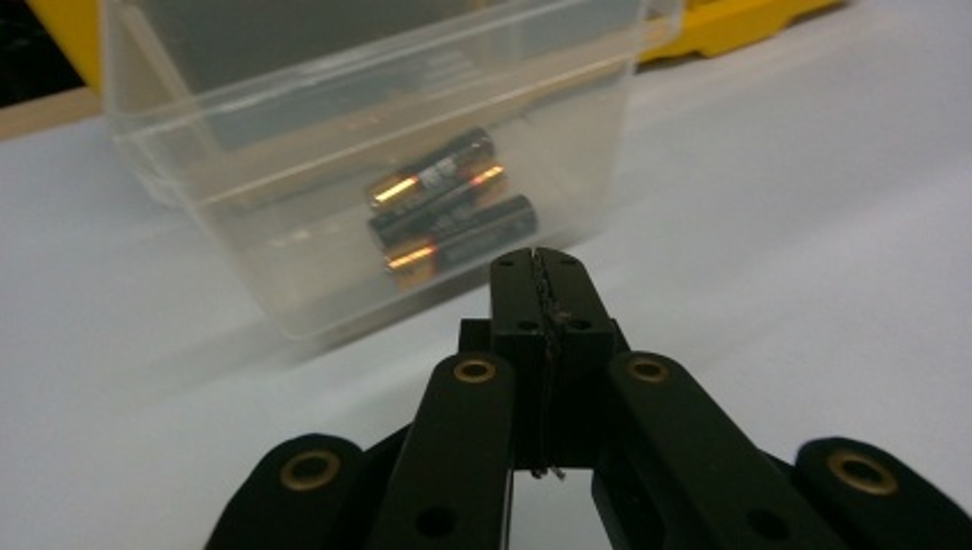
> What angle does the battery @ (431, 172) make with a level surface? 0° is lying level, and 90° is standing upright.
15°.
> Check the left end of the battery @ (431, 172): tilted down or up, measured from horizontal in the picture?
Down.
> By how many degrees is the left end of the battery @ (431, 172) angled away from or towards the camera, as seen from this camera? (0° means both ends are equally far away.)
0°.
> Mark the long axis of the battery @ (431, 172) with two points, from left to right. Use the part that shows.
(371, 206) and (491, 137)
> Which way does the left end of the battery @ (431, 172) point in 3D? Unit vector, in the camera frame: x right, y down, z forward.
(-0.87, 0.50, 0.00)
